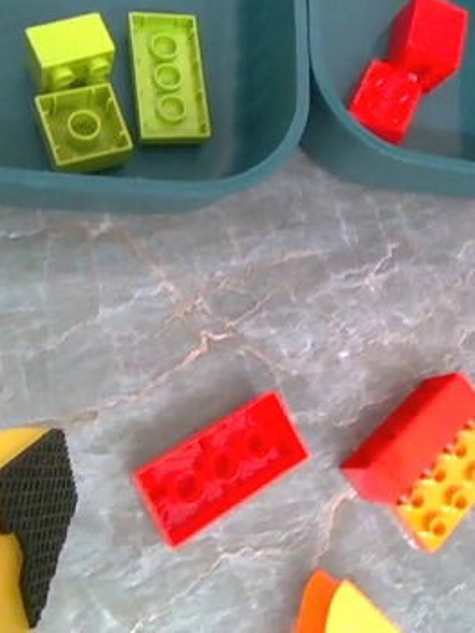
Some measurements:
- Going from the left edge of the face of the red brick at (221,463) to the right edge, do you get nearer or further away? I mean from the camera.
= further away
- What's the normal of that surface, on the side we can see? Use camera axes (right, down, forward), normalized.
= (0.26, -0.15, -0.95)
